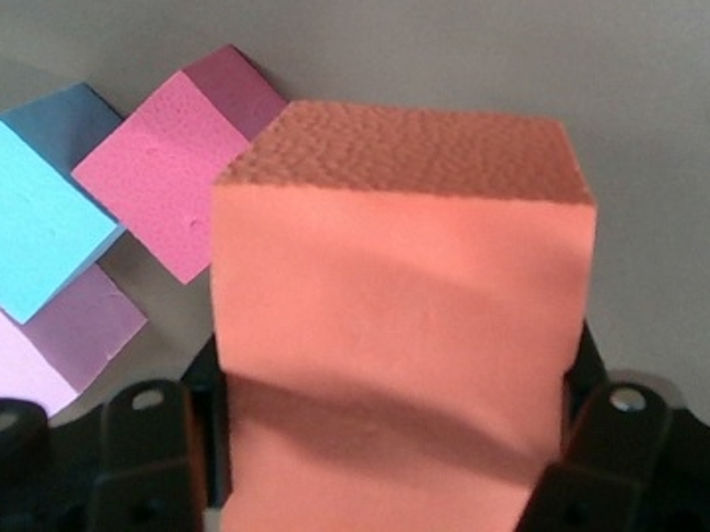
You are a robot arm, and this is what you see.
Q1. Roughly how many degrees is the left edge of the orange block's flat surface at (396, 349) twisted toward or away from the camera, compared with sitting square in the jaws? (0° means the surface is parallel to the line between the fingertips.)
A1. 2° toward

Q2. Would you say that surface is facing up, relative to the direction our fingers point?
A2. no

